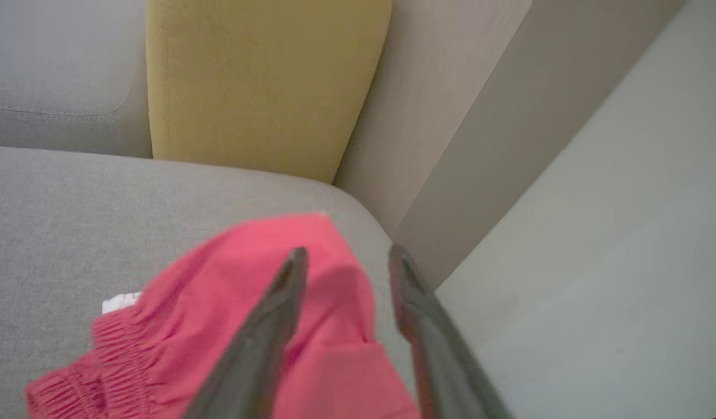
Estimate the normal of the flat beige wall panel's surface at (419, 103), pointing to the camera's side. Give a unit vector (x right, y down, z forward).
[-0.81, -0.01, -0.58]
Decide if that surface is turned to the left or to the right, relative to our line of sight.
left
